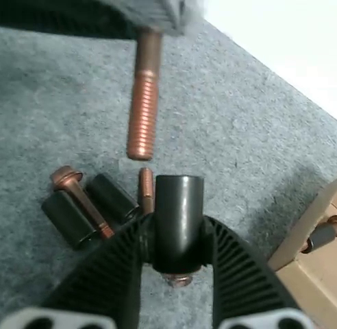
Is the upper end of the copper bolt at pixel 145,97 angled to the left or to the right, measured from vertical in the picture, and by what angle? 5 degrees right
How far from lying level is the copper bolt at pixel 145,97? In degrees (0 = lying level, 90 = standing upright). 35 degrees
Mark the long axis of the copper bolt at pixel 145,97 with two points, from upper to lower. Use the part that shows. 151,29 and 139,160
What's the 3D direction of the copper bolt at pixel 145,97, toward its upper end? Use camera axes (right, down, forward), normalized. [0.08, -0.99, 0.07]
